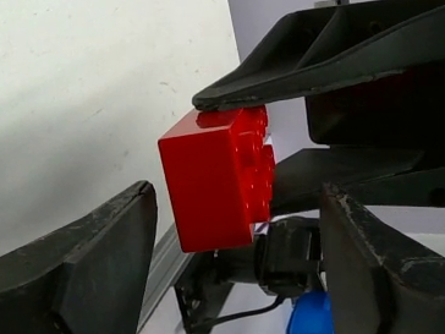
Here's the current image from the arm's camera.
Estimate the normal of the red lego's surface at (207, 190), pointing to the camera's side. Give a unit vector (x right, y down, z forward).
x=-0.06, y=0.29, z=-0.96
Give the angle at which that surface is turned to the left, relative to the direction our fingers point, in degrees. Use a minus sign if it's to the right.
-1
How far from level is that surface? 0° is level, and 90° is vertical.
71 deg
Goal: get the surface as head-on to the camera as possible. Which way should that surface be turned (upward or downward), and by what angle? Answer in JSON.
{"turn": "up", "degrees": 19}
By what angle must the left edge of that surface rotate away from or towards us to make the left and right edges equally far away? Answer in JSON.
{"turn": "towards", "degrees": 6}
